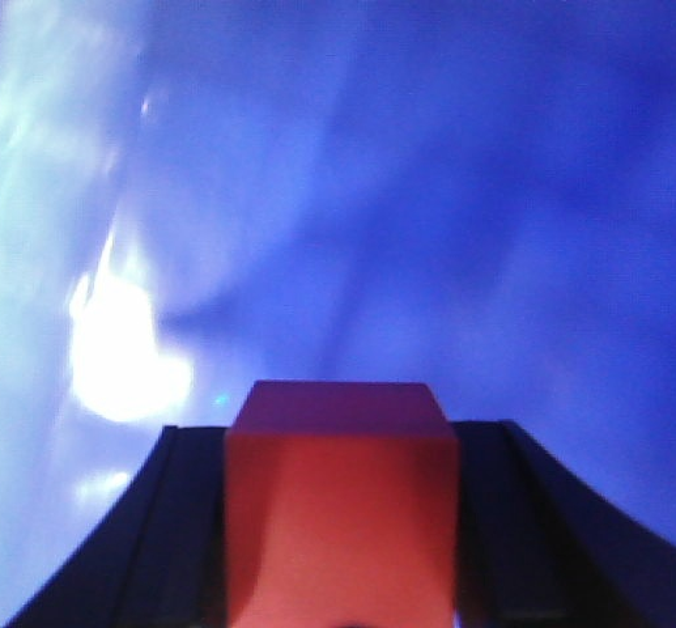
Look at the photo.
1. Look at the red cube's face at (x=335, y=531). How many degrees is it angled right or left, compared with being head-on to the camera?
Right by 1°.
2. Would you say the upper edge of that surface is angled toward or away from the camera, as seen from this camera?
Toward the camera.
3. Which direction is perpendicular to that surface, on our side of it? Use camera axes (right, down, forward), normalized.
[0.02, 0.17, -0.99]
